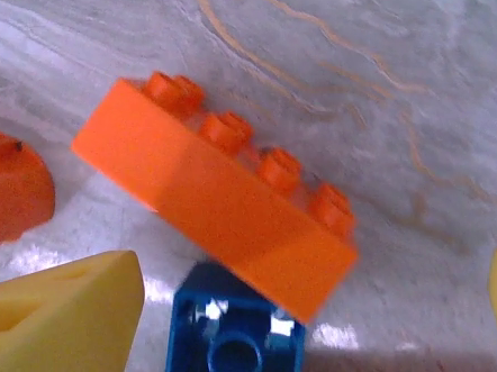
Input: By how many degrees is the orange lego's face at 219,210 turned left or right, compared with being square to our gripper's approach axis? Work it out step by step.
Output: Normal (right, down, forward): [-0.12, 0.17, -0.98]
Fingers: [0.12, -0.59, 0.80]
Result: right by 2 degrees
